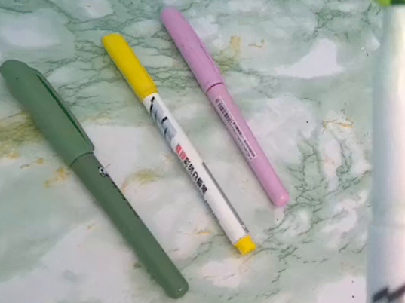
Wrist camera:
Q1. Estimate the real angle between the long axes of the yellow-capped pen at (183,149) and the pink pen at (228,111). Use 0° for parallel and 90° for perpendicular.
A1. 3°

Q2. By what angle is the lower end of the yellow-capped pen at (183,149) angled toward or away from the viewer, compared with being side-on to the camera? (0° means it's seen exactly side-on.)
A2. 22° toward

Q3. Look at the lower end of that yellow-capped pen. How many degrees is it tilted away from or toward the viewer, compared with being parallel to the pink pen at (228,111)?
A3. 0°

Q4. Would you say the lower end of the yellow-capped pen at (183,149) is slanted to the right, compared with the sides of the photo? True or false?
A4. true

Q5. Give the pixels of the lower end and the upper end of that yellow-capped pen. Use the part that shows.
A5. (249,252) and (108,32)

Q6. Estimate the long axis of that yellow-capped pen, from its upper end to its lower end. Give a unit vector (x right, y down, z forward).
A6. (0.51, 0.79, -0.33)

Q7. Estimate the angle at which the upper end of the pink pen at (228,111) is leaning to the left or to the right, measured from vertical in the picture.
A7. 31° left

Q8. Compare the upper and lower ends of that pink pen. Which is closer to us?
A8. lower

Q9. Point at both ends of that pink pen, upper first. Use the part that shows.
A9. (166,6) and (284,204)

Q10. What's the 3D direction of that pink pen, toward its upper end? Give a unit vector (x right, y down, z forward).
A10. (-0.47, -0.81, 0.34)

